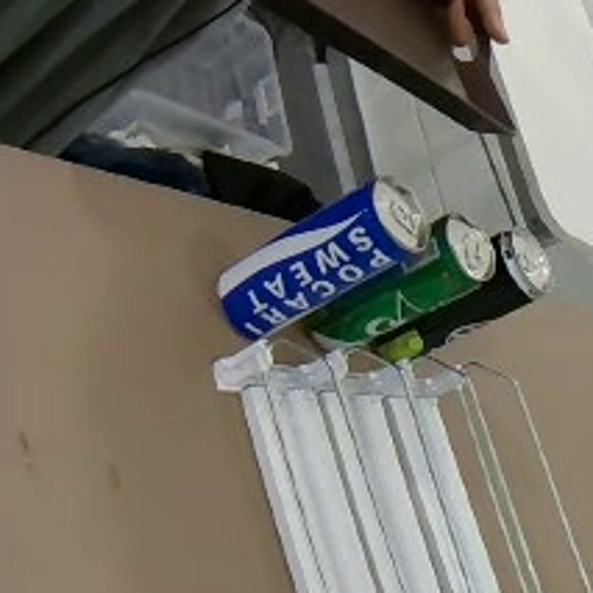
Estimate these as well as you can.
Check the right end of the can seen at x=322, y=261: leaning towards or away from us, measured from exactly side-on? Towards us
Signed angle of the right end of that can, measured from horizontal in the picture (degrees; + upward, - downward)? 28
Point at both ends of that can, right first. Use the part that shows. x=421, y=210 and x=224, y=314
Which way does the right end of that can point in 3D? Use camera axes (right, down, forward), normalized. [0.77, -0.39, -0.51]
